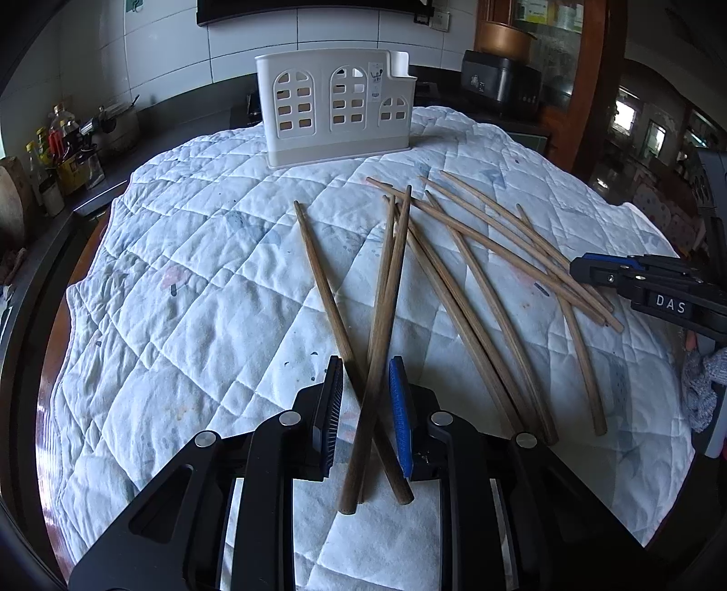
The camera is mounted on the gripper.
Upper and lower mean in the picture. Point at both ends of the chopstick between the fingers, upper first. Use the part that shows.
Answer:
(409, 185) and (346, 514)
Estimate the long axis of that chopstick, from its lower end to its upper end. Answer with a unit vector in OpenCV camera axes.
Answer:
[0.20, -0.74, 0.65]
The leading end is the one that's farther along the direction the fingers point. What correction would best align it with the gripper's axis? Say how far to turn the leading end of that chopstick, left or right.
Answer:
Turn it 13° left.
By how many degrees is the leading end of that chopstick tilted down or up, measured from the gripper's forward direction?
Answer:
33° up.
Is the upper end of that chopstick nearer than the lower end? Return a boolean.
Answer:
False
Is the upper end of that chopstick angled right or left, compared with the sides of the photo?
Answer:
Right.
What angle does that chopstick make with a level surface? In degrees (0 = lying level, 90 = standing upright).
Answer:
1°.
